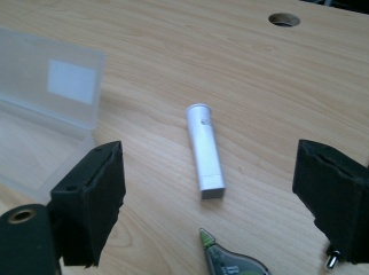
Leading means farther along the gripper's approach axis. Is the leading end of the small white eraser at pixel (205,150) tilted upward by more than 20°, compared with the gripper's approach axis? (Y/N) Y
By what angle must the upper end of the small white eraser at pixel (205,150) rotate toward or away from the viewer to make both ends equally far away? turn it 34° toward the viewer
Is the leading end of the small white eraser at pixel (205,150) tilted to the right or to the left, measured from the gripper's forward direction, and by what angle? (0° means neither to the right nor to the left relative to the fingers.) 9° left
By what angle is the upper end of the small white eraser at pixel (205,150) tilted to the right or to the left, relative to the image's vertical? 12° left
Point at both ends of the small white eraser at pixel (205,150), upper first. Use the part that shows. (195,104) and (215,198)
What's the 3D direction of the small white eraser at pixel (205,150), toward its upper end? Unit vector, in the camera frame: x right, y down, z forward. x=-0.12, y=-0.79, z=0.60
